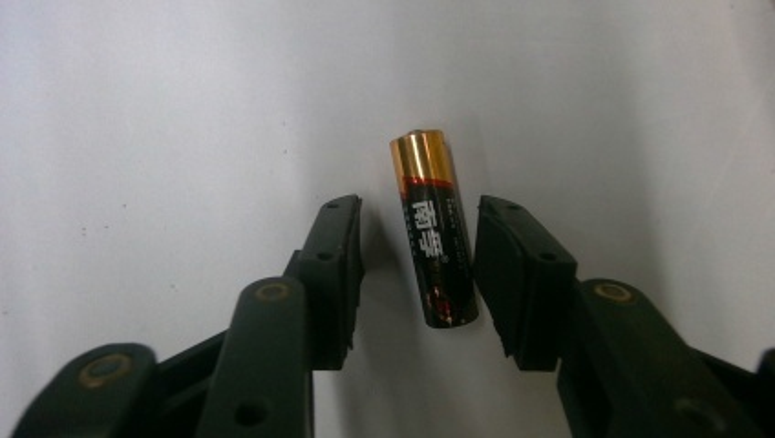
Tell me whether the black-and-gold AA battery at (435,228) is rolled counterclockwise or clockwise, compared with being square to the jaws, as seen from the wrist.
Counterclockwise.
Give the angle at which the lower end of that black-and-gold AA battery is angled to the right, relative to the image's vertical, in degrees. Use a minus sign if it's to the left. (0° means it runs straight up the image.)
12
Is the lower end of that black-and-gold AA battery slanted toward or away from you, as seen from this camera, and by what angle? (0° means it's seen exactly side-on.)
3 degrees away from me.
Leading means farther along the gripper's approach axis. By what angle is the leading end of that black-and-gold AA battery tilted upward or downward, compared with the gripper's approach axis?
72 degrees upward.
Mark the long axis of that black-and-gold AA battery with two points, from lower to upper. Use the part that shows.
(456,326) and (414,131)
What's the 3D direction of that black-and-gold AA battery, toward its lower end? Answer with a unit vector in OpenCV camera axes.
x=0.21, y=0.98, z=0.00
